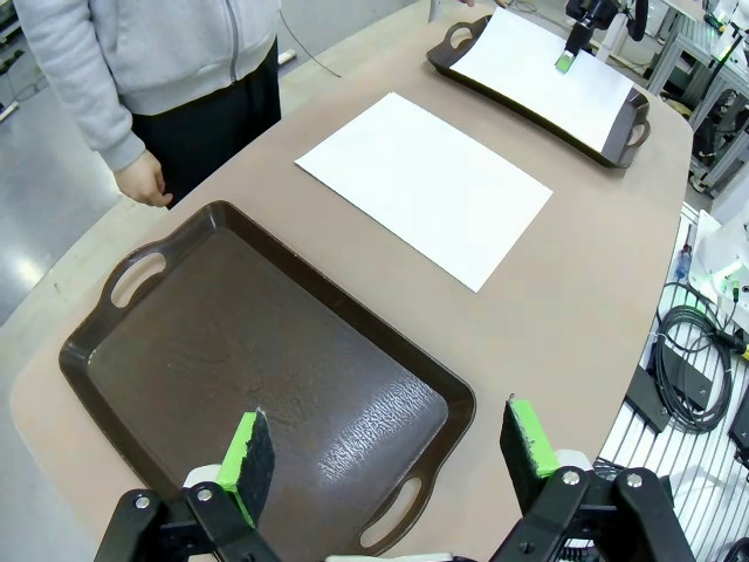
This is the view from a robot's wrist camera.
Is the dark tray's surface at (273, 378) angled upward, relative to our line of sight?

Yep

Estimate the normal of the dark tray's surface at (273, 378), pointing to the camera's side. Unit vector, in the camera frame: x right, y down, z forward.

x=0.06, y=-0.45, z=-0.89

